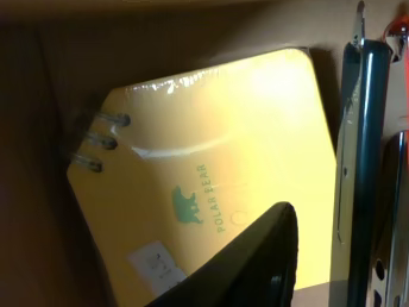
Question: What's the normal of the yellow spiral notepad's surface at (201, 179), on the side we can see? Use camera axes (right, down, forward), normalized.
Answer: (-0.33, 0.30, -0.89)

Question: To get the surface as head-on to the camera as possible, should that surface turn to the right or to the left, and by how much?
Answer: Turn it 21 deg to the right.

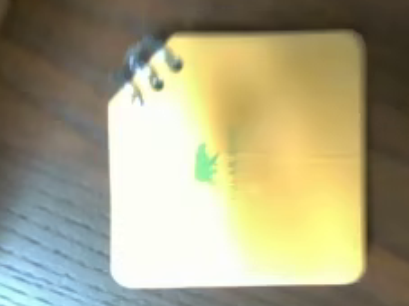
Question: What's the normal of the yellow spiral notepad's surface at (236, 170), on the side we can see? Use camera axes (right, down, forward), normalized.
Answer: (-0.05, 0.06, -1.00)

